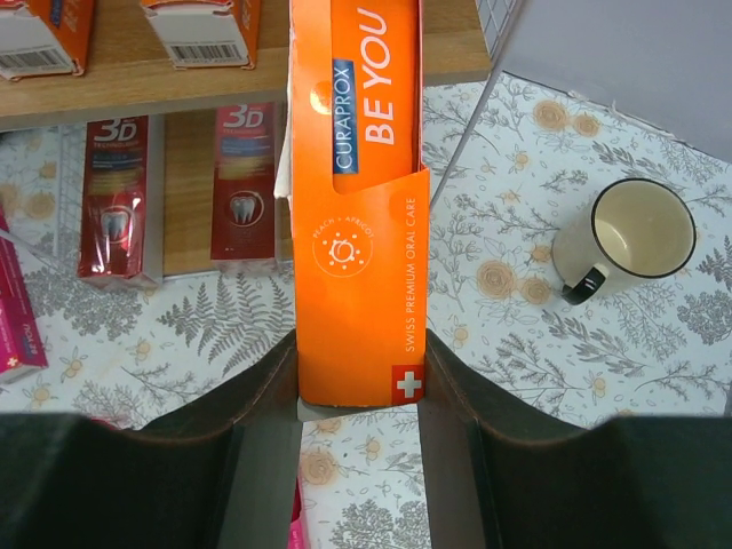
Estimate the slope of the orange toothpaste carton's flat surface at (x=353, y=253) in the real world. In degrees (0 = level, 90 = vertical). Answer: 17 degrees
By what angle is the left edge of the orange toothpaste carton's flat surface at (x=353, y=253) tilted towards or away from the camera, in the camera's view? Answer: 1 degree towards
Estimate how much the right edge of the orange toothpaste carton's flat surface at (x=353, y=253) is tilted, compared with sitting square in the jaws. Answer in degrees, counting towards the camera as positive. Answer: -3
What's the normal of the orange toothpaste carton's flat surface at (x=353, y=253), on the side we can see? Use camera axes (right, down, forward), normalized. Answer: (0.05, 0.04, -1.00)
